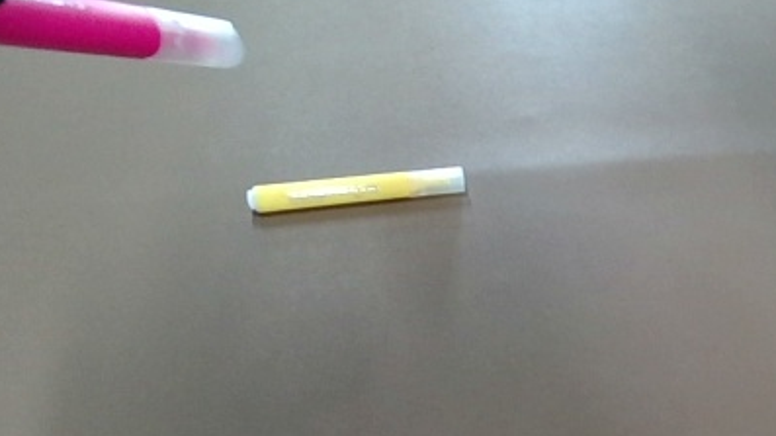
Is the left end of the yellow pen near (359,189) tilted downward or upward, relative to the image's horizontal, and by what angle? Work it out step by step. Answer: Ends: left (248,200); right (464,179)
Result: downward by 5 degrees
